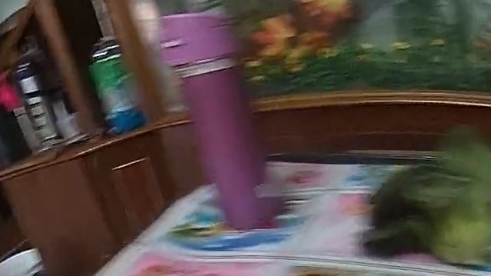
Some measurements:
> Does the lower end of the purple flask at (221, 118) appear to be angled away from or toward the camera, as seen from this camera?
away
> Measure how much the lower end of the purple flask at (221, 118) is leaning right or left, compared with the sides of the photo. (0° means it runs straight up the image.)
16° right
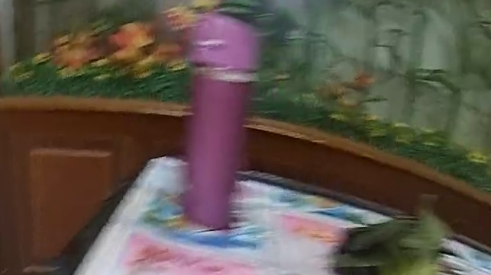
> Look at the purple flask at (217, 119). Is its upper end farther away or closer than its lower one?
closer
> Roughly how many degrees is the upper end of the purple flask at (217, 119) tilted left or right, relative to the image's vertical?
6° right
